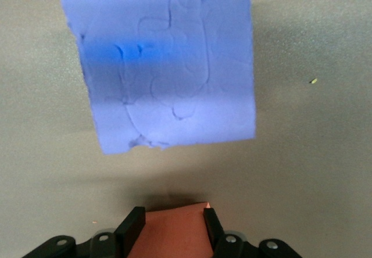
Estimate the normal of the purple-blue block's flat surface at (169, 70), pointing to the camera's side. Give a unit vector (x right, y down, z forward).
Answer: (0.02, 0.27, -0.96)
